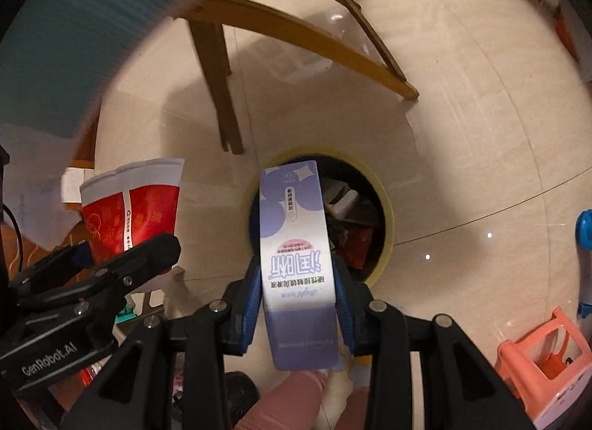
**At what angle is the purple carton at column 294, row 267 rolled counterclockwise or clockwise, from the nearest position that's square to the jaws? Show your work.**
Ends: upper column 286, row 162; lower column 303, row 370
Axis, lower to upper (right, down, forward): [-0.08, -0.93, 0.35]
Fingers: [0.00, -0.30, 0.95]
Result: CCW by 6°

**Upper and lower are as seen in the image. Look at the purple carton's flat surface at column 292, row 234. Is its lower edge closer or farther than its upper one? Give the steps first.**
Normal (right, down, forward): [-0.15, -0.39, -0.91]
Result: closer

